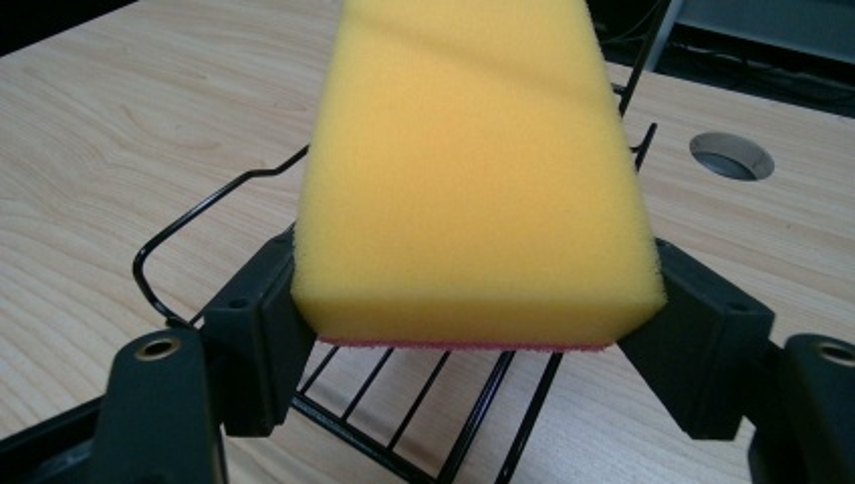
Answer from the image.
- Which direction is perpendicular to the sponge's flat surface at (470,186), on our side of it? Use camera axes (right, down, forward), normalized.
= (0.01, -0.45, -0.89)
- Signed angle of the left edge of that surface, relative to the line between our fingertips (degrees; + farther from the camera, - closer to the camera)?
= 0
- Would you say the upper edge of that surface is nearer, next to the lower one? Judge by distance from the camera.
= no
